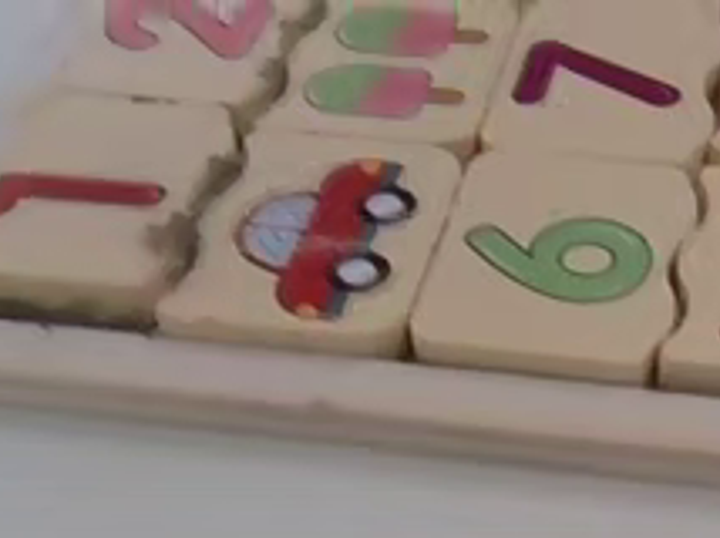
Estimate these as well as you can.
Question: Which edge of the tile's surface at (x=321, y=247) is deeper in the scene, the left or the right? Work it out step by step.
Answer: Normal (right, down, forward): [-0.11, -0.80, -0.60]
Result: left

